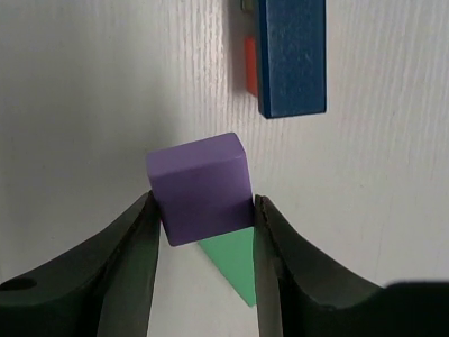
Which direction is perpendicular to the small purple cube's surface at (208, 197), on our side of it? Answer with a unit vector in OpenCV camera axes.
(0.20, 0.52, -0.83)
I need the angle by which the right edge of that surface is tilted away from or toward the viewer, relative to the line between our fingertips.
12 degrees away
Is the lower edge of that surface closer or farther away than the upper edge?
Farther away
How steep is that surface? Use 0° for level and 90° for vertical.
14 degrees
